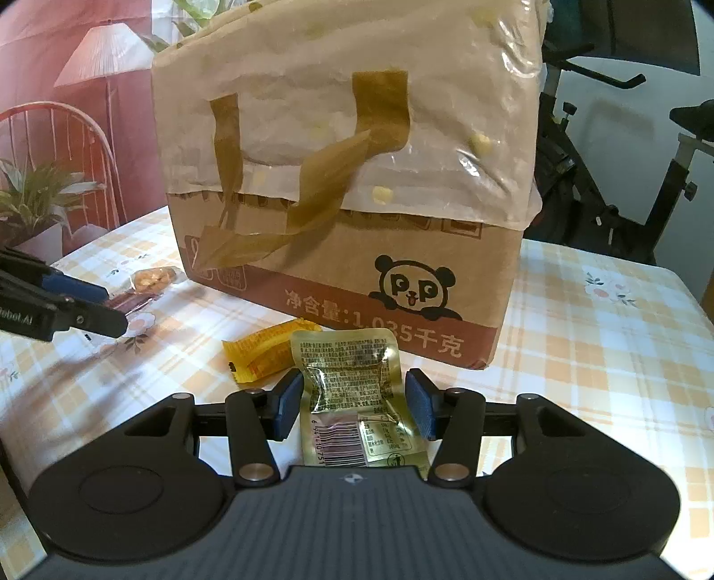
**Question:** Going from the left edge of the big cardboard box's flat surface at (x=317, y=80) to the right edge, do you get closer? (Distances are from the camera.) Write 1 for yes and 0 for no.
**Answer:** 1

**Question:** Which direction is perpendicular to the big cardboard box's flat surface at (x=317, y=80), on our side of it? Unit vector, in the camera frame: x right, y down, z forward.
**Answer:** [-0.47, 0.48, -0.74]

